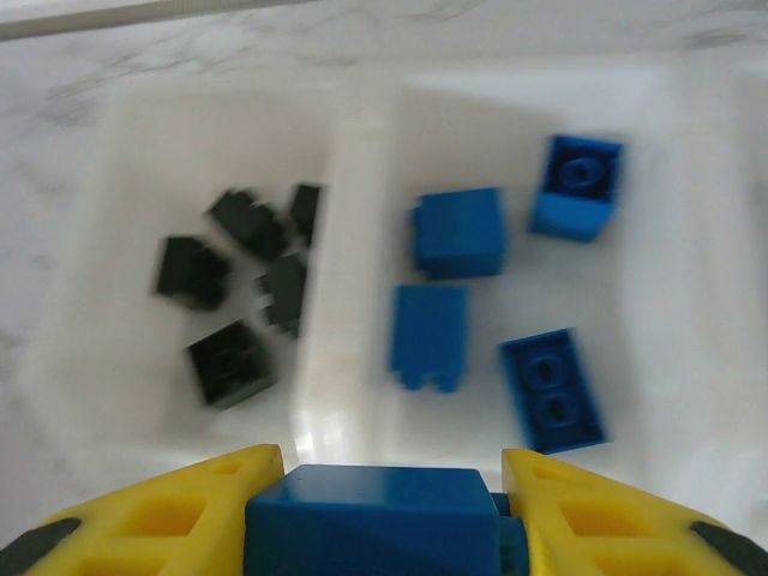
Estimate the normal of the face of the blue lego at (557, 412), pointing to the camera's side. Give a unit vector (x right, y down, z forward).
x=-0.23, y=-0.29, z=-0.93
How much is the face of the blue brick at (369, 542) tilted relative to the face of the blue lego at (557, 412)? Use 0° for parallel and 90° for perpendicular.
15 deg
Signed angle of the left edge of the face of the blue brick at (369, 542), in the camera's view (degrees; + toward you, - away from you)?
-7
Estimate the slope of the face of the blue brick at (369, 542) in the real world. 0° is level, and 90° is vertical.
15 deg
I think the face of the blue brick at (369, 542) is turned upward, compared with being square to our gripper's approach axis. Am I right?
yes
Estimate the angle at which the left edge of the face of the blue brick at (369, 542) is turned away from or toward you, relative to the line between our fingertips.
4 deg away from me
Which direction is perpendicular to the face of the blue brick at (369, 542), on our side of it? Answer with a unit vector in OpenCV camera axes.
x=-0.08, y=-0.09, z=-0.99
